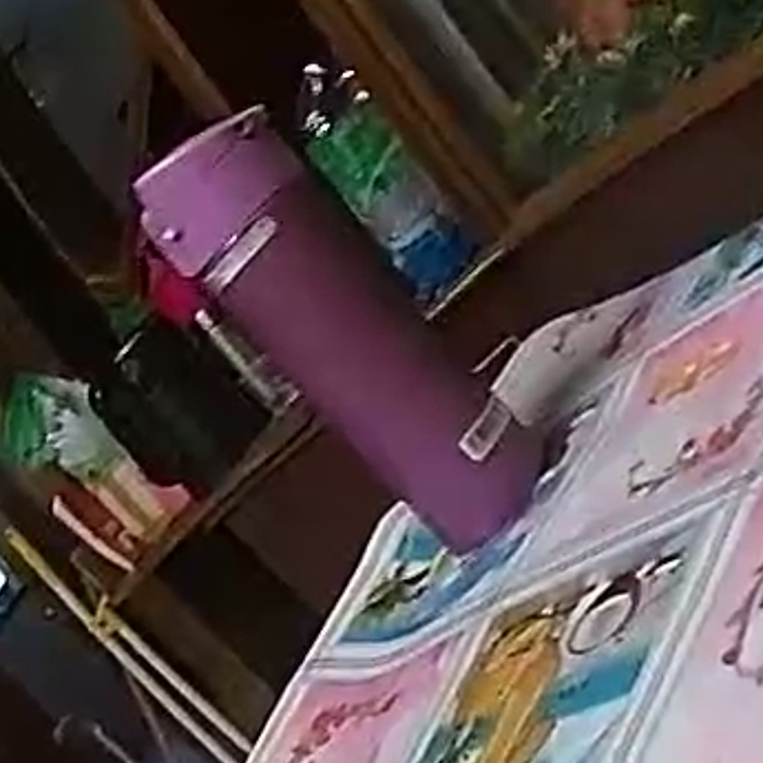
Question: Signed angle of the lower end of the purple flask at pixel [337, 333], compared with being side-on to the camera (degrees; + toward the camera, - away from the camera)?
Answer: -3

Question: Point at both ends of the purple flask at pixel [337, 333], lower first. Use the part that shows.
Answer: [516, 521] and [170, 139]

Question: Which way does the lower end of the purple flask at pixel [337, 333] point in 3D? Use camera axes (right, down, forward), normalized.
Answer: (0.71, 0.70, 0.10)

